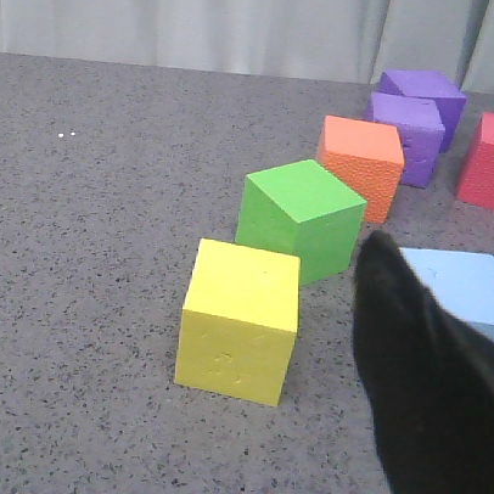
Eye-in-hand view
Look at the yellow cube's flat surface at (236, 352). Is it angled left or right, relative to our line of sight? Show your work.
Normal (right, down, forward): x=-0.10, y=0.63, z=-0.77
Result: left
